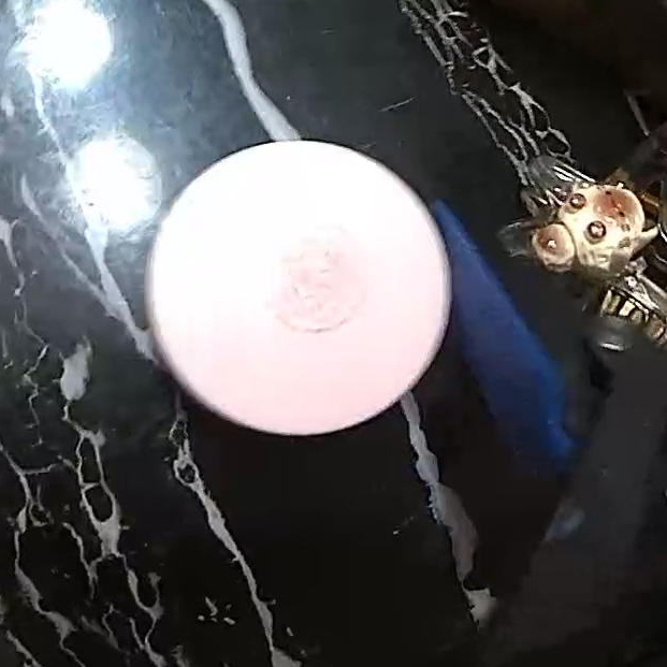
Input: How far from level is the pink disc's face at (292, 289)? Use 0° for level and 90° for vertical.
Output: 1°.
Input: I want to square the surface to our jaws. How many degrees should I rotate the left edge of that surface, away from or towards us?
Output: Turn it 3° away from us.
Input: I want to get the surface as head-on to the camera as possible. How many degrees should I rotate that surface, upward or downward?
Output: Turn it 8° down.
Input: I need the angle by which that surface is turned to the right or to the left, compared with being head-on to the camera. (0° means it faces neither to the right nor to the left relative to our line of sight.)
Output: 13° right.
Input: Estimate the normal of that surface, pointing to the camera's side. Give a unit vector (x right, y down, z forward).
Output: x=0.28, y=-0.08, z=-0.96
